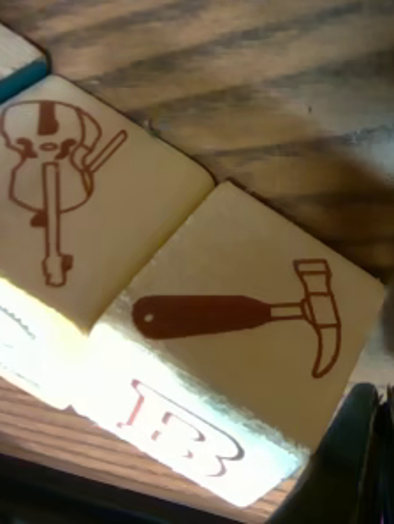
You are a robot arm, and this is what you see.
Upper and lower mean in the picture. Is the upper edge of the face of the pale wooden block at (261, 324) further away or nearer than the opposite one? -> further away
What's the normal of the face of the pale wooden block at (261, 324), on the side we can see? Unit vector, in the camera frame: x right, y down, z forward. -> x=0.18, y=-0.42, z=-0.89
